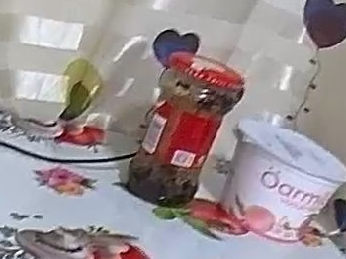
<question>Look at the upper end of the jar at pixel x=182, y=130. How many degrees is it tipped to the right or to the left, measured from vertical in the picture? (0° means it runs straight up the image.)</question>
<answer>23° to the right.</answer>
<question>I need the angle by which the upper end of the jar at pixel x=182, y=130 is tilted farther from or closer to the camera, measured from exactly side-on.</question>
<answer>17° closer to the camera.</answer>
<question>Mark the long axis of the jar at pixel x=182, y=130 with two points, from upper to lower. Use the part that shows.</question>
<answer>x=212, y=59 and x=152, y=202</answer>
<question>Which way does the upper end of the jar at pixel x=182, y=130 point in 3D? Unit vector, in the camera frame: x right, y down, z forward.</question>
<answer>x=0.35, y=-0.89, z=-0.29</answer>
